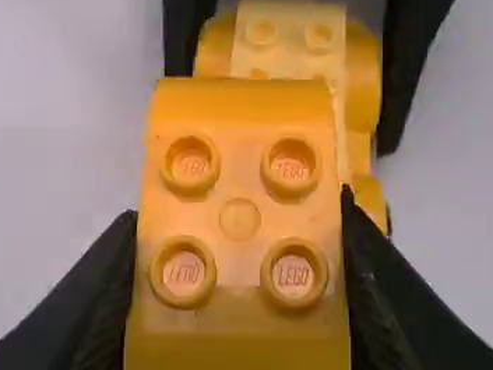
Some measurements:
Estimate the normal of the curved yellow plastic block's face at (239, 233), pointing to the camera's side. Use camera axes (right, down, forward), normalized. x=-0.05, y=-0.22, z=-0.97
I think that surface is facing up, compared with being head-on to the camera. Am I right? yes
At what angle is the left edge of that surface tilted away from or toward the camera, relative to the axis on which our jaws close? away by 3°
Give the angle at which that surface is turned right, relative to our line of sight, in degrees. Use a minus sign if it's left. -4
